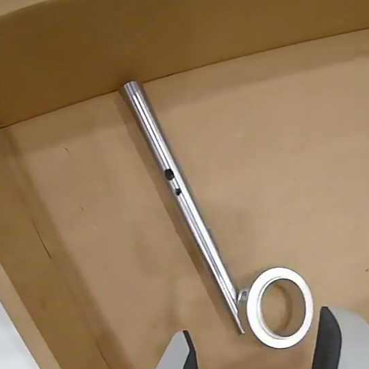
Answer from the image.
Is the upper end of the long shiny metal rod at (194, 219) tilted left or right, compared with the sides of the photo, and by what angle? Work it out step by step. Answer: Ends: upper (128, 82); lower (247, 332)
Result: 26° left
